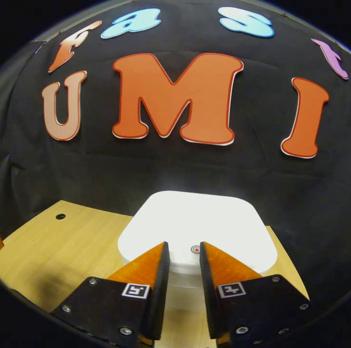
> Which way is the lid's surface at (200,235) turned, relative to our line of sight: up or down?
up
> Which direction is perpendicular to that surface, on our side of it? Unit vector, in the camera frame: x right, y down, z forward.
(0.02, -0.94, -0.33)
